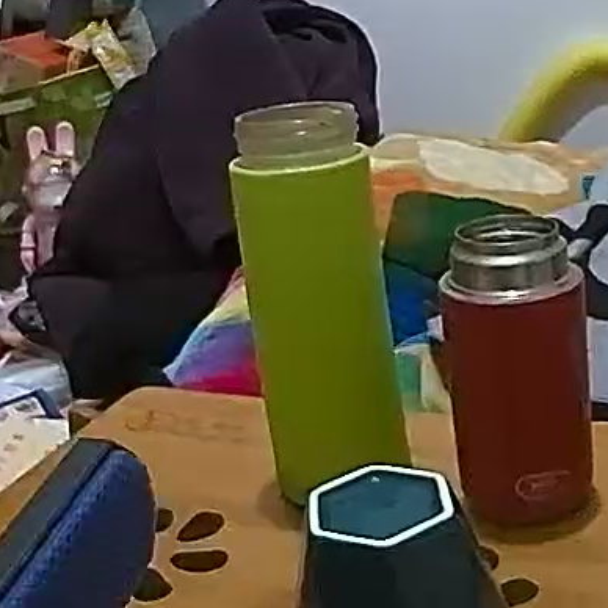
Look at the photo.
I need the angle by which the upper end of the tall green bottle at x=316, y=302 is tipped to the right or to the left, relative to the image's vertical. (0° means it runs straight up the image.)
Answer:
To the left by 7°
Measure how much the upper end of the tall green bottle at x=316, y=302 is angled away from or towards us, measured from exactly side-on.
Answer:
Towards us by 21°
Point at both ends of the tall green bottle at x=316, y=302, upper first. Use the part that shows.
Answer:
x=296, y=103 and x=343, y=500
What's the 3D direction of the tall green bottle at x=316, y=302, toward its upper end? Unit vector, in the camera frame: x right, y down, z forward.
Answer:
x=-0.11, y=-0.93, z=-0.34
